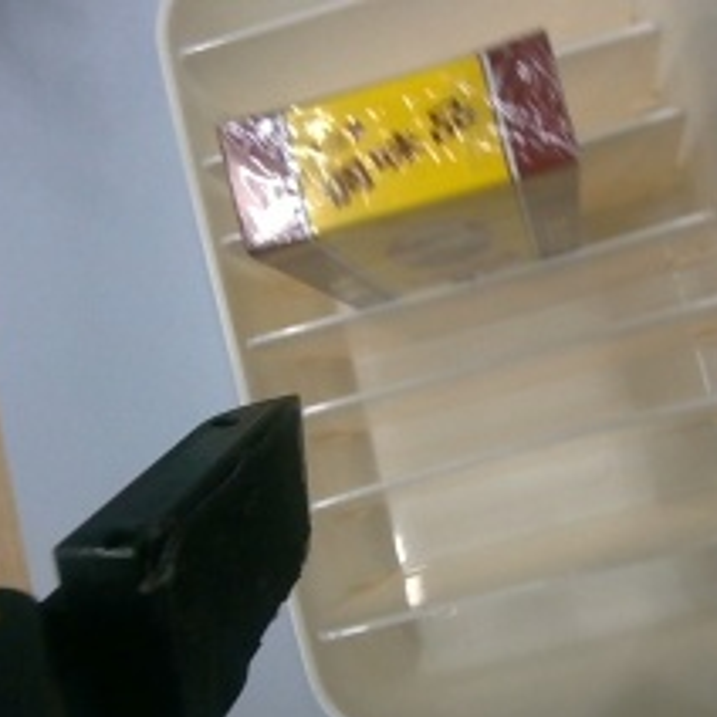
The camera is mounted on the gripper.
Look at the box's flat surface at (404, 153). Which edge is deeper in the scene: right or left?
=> Left.
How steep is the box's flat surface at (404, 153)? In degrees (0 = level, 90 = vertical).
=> 4 degrees.
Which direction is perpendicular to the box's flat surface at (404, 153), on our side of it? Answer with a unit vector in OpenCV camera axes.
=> x=-0.26, y=-0.04, z=-0.96
